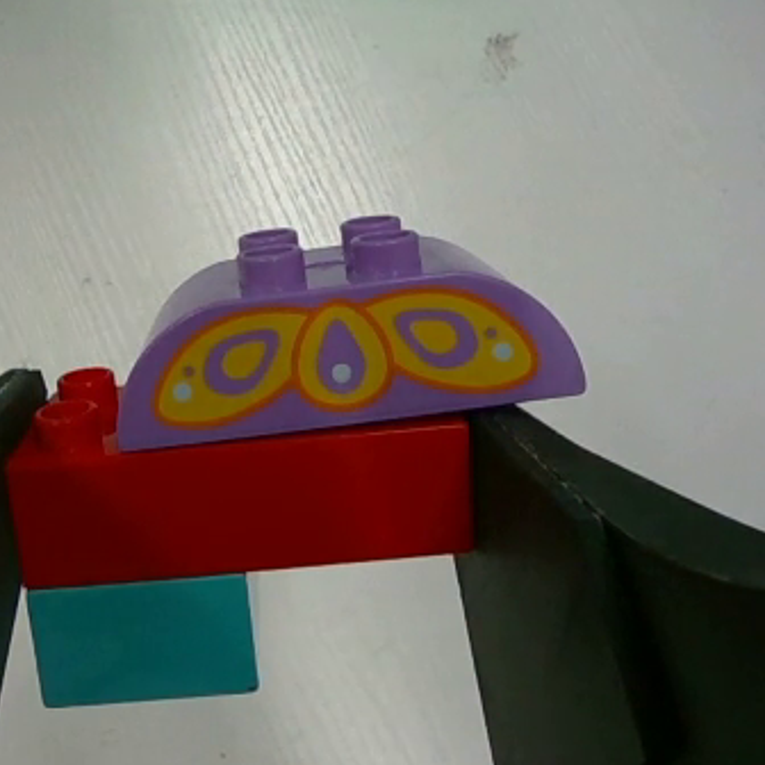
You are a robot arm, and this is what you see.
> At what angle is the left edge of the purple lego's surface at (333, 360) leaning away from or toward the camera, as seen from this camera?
toward the camera by 5°
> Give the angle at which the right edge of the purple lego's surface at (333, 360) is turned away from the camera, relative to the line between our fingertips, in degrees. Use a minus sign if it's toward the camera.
0
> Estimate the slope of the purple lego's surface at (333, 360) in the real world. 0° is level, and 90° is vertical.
24°
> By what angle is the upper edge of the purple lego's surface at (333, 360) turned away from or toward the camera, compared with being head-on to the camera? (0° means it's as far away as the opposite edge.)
toward the camera by 14°
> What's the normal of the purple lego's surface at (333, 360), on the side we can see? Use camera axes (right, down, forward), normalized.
(0.13, 0.26, -0.95)
